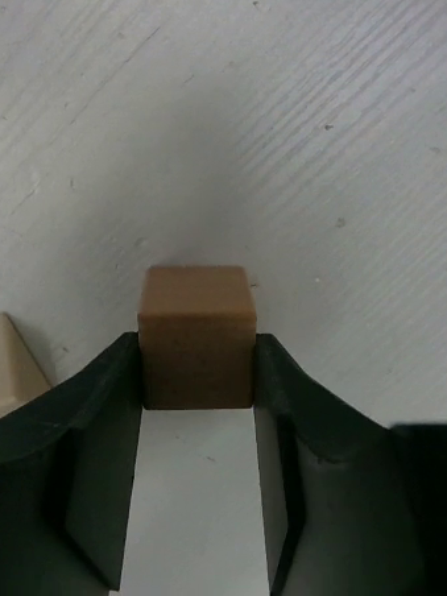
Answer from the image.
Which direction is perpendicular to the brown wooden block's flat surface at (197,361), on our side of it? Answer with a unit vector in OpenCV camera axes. [0.01, 0.42, -0.91]
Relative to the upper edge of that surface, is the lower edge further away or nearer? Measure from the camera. Further away.
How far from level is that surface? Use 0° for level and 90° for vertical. 4 deg.
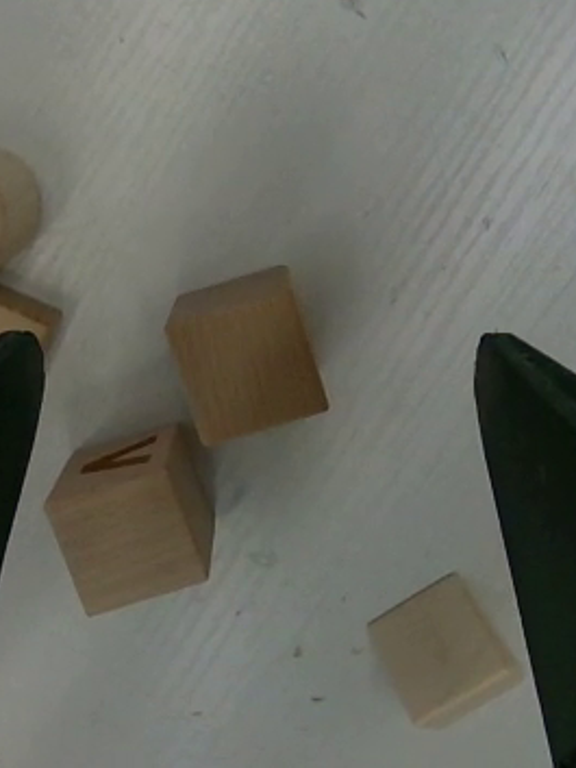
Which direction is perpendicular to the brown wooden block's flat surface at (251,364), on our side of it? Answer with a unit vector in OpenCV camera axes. [-0.12, 0.24, -0.96]
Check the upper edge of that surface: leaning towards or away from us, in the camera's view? Towards.
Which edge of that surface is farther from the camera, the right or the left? Left.
